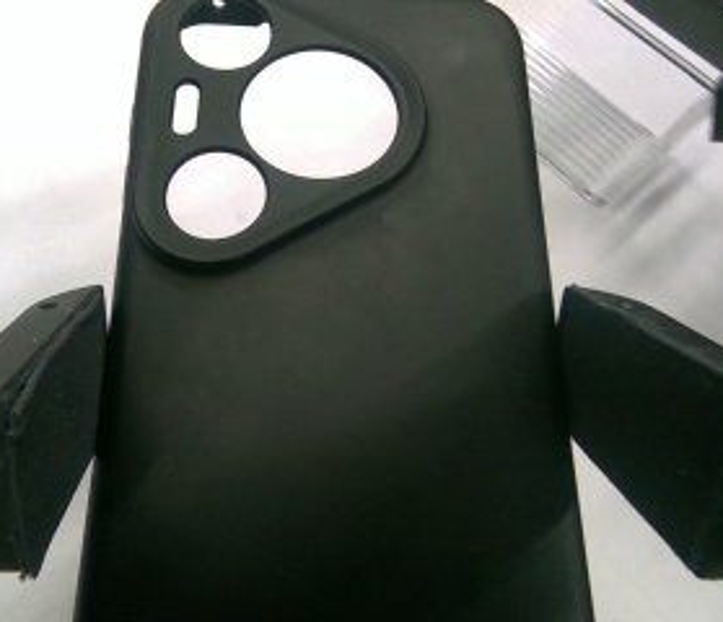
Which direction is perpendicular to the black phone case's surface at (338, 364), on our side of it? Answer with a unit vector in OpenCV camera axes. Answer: (0.16, -0.27, -0.95)
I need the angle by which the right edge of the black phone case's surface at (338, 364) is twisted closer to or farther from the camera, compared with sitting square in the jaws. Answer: 1° farther from the camera
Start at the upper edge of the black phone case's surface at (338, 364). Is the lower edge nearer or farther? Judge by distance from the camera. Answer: nearer
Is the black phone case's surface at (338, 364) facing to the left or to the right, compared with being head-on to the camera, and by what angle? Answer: 7° to the right
